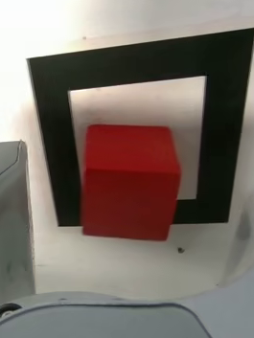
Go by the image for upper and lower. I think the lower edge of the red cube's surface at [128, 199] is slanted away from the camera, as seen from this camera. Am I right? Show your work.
Normal (right, down, forward): [0.02, 0.54, -0.84]
Result: yes

